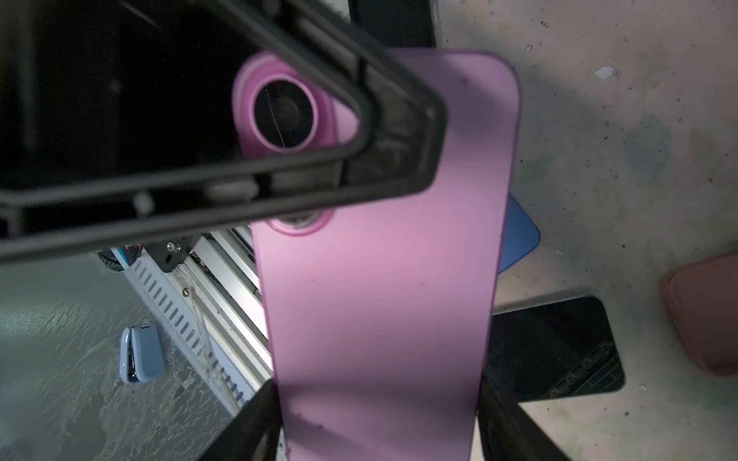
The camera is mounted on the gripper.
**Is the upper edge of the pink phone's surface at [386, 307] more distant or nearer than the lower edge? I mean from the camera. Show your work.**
Normal (right, down, forward): x=-0.02, y=0.24, z=-0.97
Result: Nearer.

